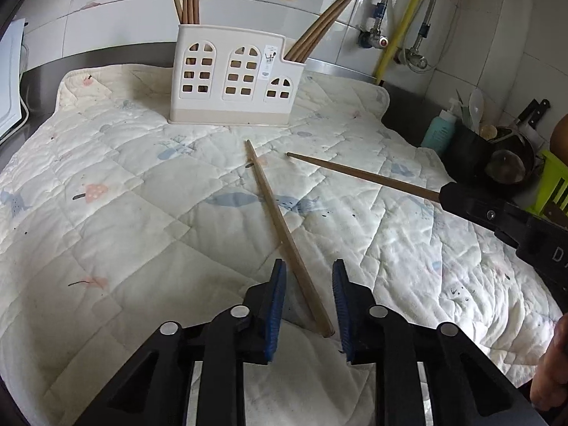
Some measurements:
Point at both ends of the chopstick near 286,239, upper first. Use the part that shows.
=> 247,140 and 330,336
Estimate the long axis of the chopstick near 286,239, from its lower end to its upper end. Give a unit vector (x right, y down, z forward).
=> [-0.30, -0.66, 0.69]
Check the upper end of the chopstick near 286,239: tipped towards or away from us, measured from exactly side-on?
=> Away from us.
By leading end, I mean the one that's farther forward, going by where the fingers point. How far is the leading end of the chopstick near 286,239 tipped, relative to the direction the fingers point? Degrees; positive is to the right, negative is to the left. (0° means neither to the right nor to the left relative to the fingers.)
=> -24
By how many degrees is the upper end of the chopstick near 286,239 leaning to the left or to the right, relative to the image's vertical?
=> 23 degrees to the left.
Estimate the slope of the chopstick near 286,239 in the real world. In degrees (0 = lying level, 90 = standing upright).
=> 0 degrees.
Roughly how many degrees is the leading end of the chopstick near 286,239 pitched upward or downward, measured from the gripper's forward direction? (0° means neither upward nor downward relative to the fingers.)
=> 28 degrees upward.
